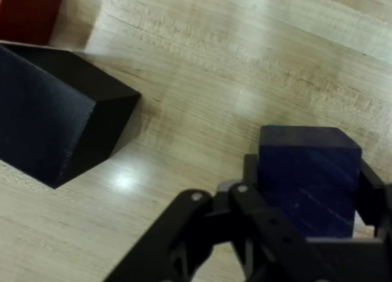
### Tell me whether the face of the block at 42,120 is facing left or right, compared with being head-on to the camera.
left

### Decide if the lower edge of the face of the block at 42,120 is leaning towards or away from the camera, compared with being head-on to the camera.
away from the camera

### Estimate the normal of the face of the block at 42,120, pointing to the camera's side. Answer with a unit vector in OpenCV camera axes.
x=-0.20, y=0.22, z=-0.95

